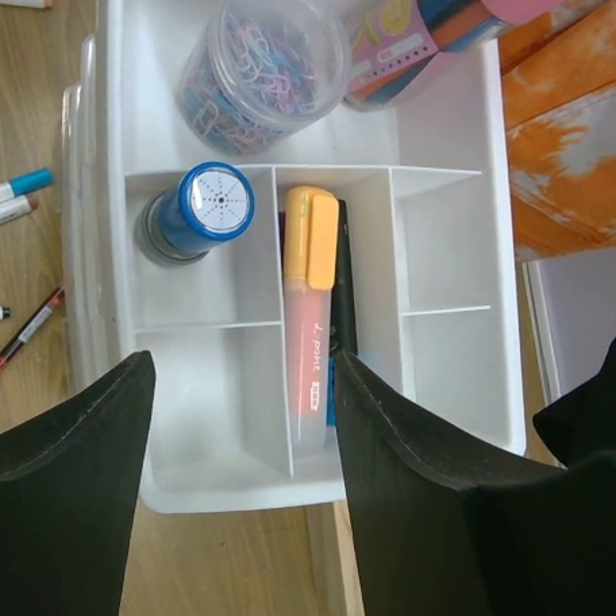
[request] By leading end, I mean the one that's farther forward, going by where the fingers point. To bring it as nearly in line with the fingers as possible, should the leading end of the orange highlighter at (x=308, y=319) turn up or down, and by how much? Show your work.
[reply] Ends: upper (x=310, y=187); lower (x=307, y=455)
Axis, lower to upper (right, down, forward): [0.01, -1.00, -0.06]
Fingers: [-0.06, -0.78, 0.62]
Result: turn it 42 degrees down
